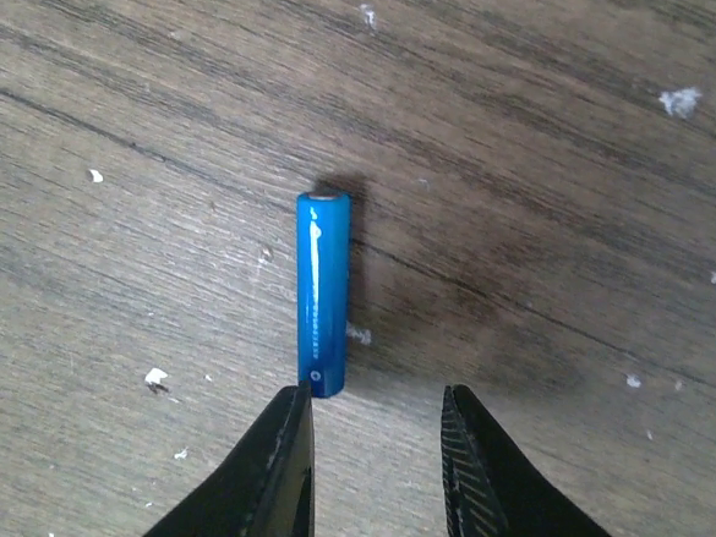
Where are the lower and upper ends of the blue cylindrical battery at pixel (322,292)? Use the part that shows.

(320,397) and (324,191)

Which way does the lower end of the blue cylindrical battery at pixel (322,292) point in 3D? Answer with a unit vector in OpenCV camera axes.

[-0.04, 0.94, 0.35]

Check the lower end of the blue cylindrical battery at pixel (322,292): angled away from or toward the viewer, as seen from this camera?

Away.

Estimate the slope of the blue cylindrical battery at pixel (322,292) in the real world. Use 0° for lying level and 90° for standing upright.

1 degree.

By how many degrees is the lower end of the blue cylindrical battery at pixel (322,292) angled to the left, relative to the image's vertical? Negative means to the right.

1

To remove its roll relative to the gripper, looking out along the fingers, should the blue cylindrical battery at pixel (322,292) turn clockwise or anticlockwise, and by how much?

Turn it 4 degrees anticlockwise.

